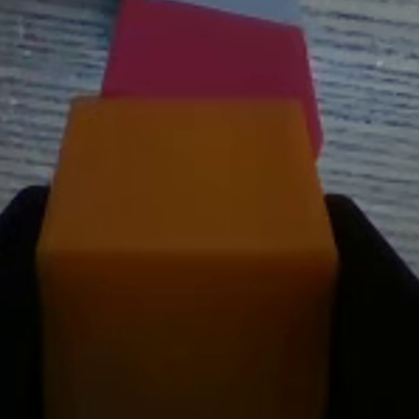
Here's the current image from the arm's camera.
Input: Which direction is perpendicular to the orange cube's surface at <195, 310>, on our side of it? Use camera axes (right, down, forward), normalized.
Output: (0.05, 0.53, -0.85)
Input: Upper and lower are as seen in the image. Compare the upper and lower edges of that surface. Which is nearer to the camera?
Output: Upper.
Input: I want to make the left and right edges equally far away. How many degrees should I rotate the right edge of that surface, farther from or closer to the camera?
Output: Turn it 2 deg closer to the camera.
